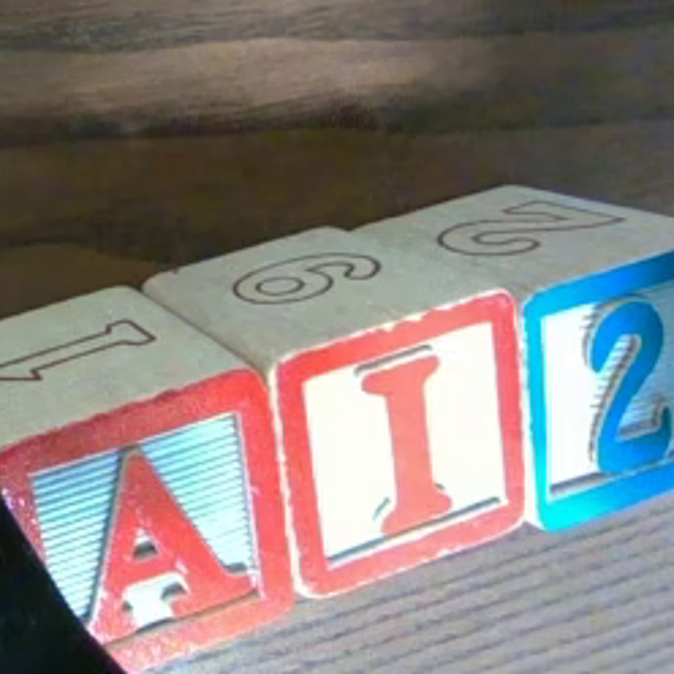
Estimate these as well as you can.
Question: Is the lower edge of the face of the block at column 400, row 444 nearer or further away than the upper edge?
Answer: Further away.

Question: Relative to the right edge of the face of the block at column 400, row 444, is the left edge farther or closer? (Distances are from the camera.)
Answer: Closer.

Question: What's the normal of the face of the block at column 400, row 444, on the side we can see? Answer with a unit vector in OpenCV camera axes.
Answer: x=0.60, y=0.27, z=-0.76

